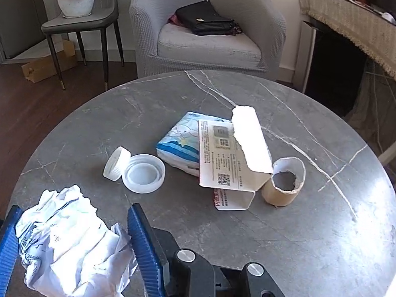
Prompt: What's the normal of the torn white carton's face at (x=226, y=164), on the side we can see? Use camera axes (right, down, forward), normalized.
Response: [0.17, -0.64, -0.75]

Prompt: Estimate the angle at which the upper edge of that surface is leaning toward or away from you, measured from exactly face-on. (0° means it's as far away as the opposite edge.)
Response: Away by 38°

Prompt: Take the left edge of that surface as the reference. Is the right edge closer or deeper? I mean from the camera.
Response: Deeper

